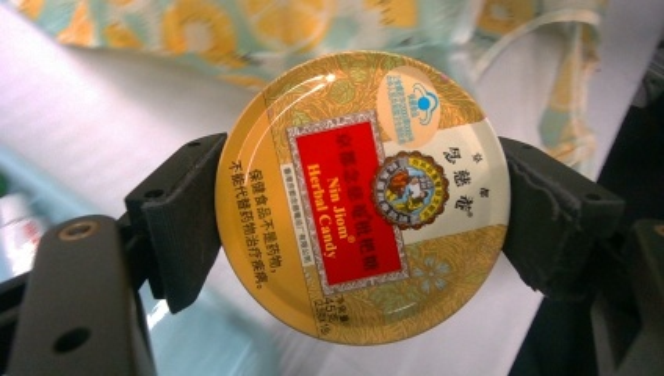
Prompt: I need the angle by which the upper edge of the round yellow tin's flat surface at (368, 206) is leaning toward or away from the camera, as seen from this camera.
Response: Toward by 8 deg

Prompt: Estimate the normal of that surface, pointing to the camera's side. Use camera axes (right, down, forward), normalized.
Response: (0.04, 0.09, -0.99)

